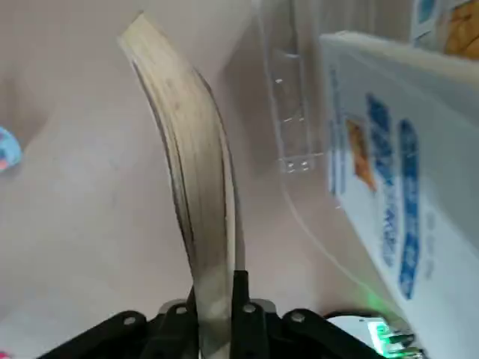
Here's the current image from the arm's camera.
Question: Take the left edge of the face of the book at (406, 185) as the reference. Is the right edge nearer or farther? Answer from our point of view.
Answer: nearer

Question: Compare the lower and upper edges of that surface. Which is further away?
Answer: the lower edge

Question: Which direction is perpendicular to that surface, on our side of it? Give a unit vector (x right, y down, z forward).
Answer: (-0.97, 0.25, 0.05)

